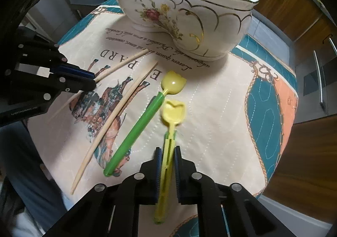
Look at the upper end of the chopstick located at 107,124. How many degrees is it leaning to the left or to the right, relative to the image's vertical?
right by 33°

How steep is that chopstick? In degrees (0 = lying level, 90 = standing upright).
0°

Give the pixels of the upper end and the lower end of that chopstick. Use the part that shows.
155,60 and 70,194

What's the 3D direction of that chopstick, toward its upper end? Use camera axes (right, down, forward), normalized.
(0.56, -0.82, 0.14)

